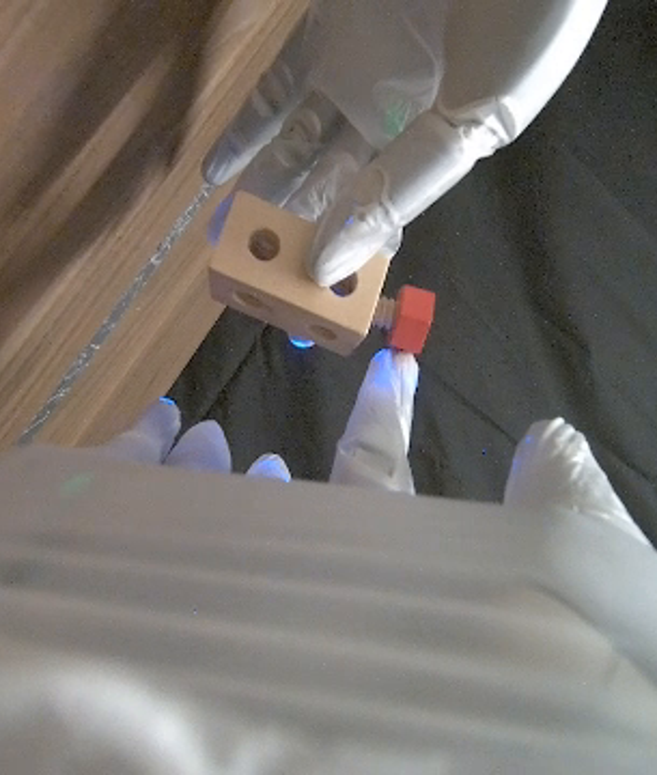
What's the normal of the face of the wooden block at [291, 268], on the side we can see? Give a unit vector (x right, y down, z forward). (0.23, -0.11, -0.97)
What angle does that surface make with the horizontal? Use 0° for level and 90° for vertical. 86 degrees.
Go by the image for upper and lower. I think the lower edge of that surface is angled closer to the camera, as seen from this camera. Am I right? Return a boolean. True
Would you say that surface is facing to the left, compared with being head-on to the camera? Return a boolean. False
